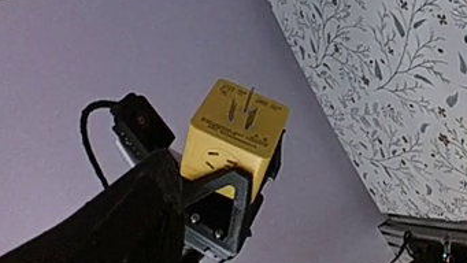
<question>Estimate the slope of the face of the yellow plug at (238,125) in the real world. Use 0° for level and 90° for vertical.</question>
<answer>69 degrees</answer>
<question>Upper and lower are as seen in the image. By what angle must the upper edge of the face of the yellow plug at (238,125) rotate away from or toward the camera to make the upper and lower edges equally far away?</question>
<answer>Turn it toward the camera by 40 degrees</answer>
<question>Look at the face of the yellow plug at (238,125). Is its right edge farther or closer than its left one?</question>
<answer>Farther</answer>
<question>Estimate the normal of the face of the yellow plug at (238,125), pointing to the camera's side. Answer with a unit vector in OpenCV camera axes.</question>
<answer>(0.22, -0.62, -0.75)</answer>
